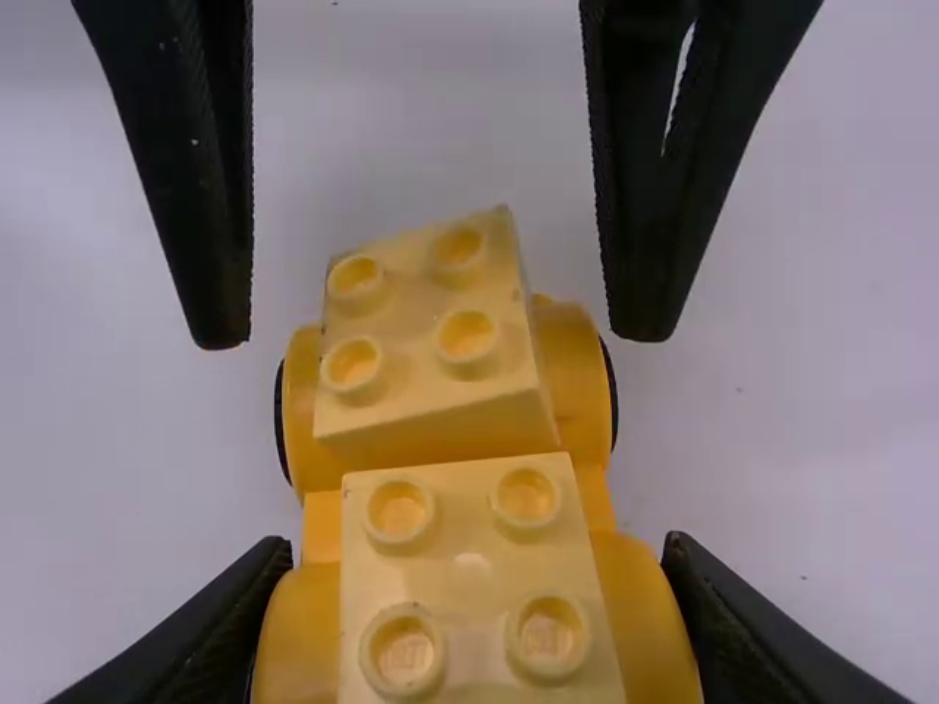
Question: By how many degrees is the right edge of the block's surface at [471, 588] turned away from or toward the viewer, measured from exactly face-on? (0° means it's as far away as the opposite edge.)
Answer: 4° toward the viewer

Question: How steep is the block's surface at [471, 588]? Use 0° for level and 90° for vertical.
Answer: 5°

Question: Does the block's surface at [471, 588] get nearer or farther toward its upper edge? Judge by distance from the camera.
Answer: Farther

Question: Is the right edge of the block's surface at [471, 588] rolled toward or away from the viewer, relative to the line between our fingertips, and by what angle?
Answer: 3° toward the viewer

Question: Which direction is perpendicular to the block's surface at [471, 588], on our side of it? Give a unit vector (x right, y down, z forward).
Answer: [-0.07, -0.57, -0.82]

